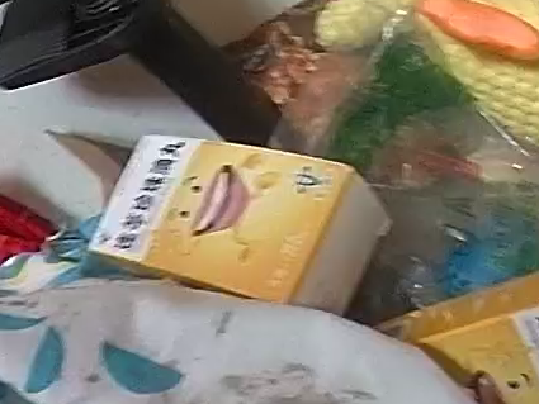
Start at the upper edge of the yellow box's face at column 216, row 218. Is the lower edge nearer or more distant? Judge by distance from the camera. nearer
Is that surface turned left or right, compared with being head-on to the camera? left
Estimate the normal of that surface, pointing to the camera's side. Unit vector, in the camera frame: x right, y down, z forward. [-0.47, -0.51, -0.72]
